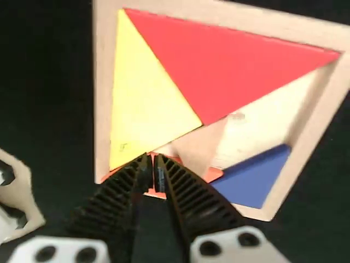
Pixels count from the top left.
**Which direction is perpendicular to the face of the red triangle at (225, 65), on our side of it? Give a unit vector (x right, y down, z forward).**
(-0.07, 0.50, -0.86)

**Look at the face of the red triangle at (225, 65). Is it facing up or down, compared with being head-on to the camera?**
Down.

